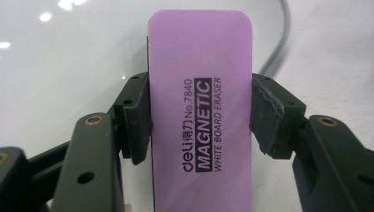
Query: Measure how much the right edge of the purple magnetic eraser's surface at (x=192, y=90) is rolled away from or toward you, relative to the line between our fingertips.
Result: away by 6 deg
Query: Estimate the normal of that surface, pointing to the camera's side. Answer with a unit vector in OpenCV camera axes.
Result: (0.10, 0.10, -0.99)
